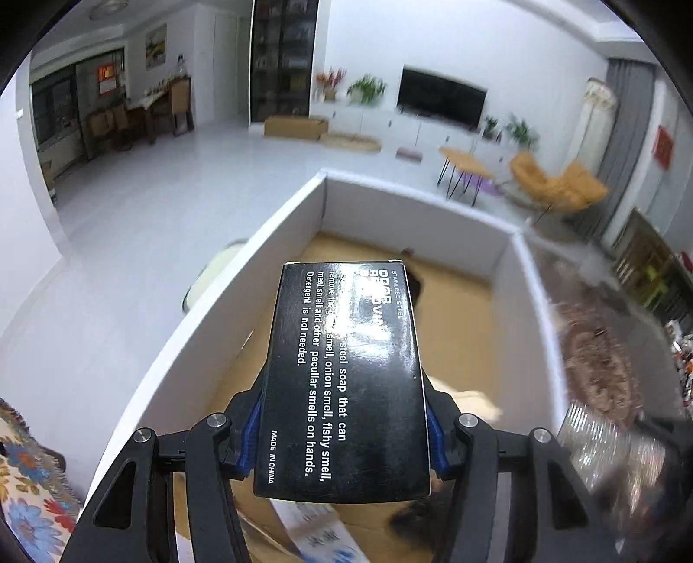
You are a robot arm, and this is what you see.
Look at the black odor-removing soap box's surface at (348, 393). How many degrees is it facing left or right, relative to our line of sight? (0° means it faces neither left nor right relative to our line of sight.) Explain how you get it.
Normal (right, down, forward): x=0.00, y=-0.68, z=-0.73
Result: right by 1 degree
